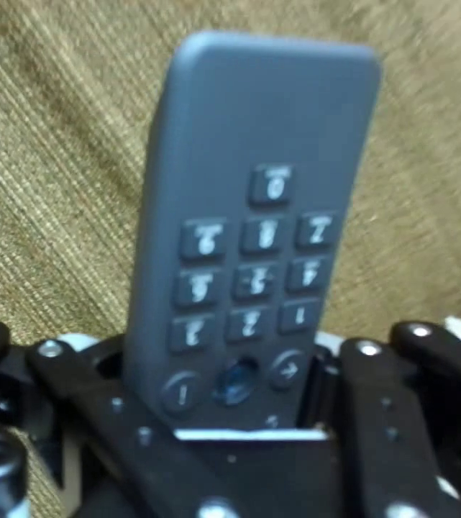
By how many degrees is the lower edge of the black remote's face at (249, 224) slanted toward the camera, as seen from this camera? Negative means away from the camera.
-21
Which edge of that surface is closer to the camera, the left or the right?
left
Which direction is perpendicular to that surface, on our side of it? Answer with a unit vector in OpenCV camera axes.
[0.48, 0.37, -0.80]
